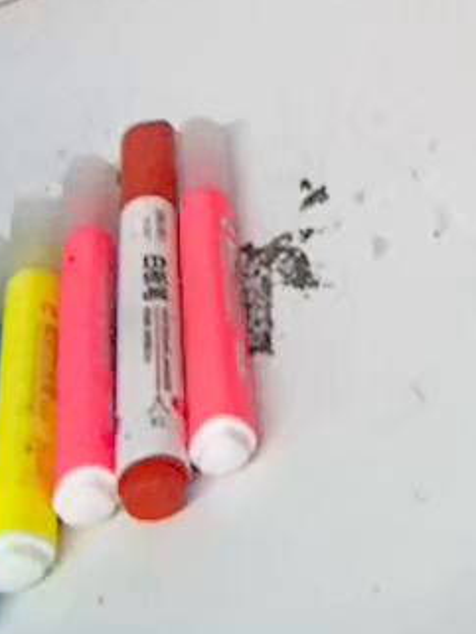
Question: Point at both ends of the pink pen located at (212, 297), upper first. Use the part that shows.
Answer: (201, 125) and (222, 474)

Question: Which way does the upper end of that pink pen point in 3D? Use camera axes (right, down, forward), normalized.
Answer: x=-0.08, y=-0.64, z=0.77

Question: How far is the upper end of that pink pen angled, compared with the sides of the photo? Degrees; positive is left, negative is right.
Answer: 3

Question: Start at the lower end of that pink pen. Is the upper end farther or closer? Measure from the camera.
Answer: farther

